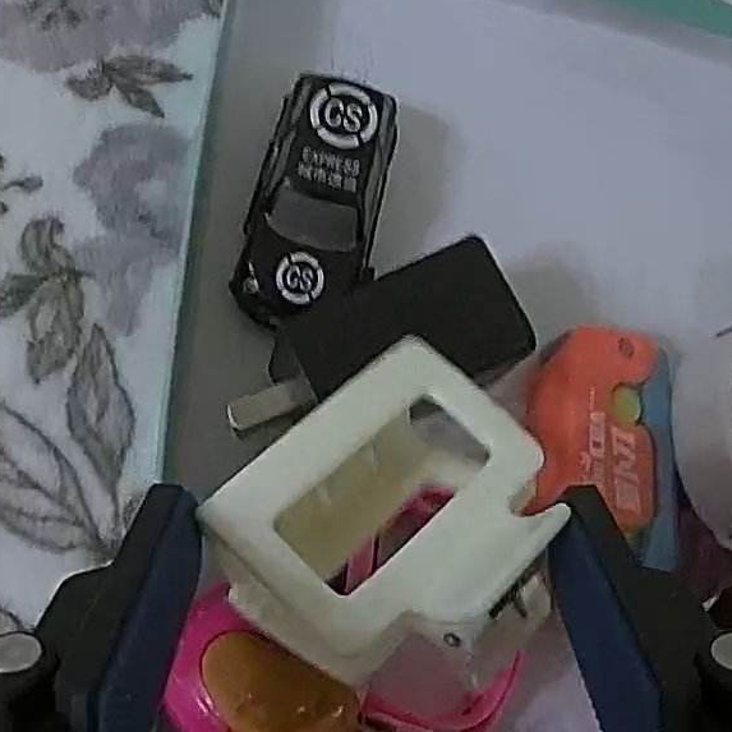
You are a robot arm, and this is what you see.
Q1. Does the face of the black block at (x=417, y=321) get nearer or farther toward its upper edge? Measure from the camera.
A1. farther

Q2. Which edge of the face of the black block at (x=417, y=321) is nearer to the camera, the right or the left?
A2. the left edge

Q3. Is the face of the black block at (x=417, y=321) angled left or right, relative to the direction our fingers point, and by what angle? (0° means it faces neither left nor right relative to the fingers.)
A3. right by 9 degrees

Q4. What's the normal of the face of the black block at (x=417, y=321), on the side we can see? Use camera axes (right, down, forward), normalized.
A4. [0.13, -0.27, -0.95]

